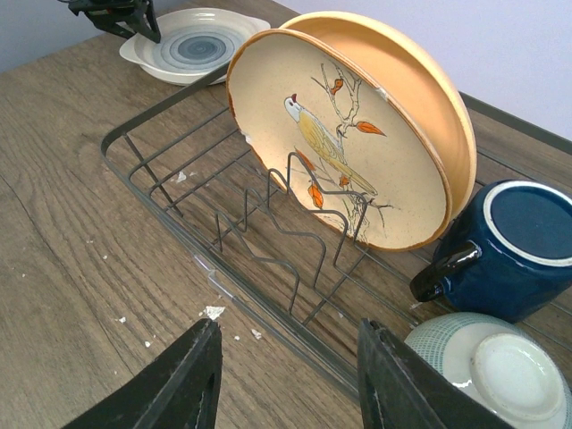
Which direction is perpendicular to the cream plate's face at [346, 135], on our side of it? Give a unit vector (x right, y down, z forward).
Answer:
x=-0.65, y=0.70, z=-0.31
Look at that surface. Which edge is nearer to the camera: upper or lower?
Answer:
upper
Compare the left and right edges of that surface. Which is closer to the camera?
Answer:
right
